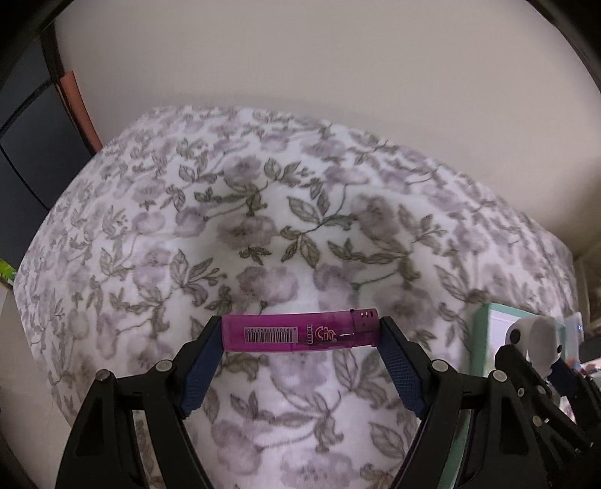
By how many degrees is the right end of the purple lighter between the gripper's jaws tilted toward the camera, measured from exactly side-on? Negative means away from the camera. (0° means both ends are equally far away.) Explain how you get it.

Ends: right [379, 326]; left [221, 334]
Axis, left to right (right, down, forward): x=1.00, y=-0.04, z=0.04
Result: -1

